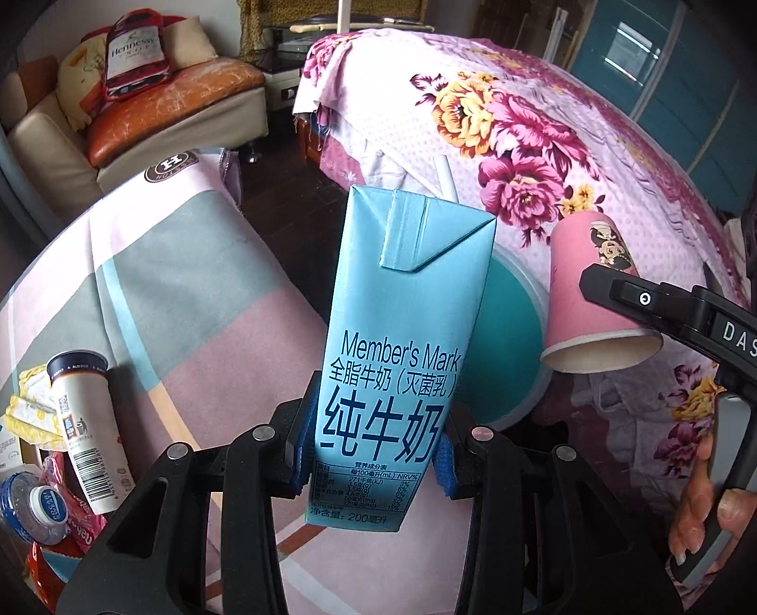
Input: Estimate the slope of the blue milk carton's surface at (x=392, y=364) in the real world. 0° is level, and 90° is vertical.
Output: 38 degrees
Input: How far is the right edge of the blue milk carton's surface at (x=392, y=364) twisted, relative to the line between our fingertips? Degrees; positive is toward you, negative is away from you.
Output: 0
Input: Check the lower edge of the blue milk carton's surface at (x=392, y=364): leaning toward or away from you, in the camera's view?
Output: away
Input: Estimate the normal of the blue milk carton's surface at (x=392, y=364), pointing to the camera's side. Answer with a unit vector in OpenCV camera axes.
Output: (0.04, 0.18, -0.98)
